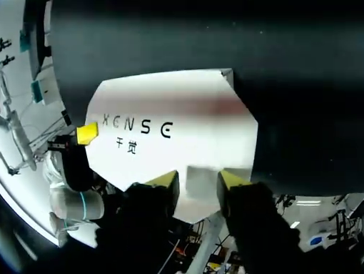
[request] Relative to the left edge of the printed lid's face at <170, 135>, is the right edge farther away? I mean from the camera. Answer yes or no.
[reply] no
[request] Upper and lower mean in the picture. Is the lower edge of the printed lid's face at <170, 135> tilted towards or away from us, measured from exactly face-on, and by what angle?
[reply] 0 deg
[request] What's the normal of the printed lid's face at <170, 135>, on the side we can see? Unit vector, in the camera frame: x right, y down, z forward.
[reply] [-0.47, 0.01, -0.88]
